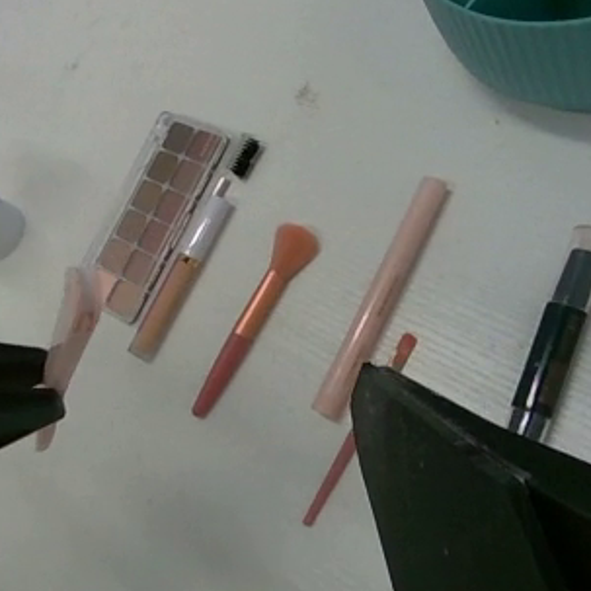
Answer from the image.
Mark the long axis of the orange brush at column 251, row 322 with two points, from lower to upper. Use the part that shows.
column 196, row 416 and column 306, row 227
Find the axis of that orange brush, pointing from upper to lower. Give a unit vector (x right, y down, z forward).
x=-0.50, y=0.87, z=0.00
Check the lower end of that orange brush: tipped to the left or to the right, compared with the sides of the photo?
left
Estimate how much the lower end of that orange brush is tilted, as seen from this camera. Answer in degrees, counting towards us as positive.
-3
